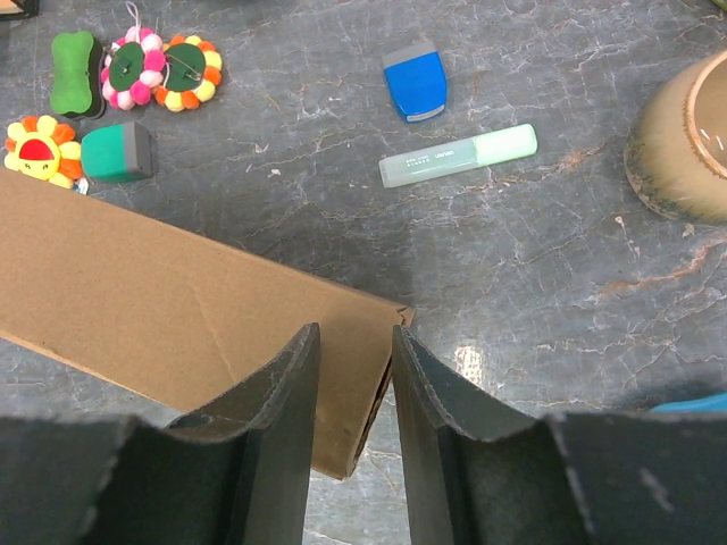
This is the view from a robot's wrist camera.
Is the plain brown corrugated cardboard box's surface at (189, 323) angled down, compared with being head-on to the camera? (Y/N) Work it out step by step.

Normal (right, down, forward): x=-0.09, y=-0.26, z=-0.96
Result: N

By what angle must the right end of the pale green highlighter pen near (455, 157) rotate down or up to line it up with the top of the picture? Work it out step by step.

Ends: right (536, 137); left (381, 176)
Result: Turn it 14° down

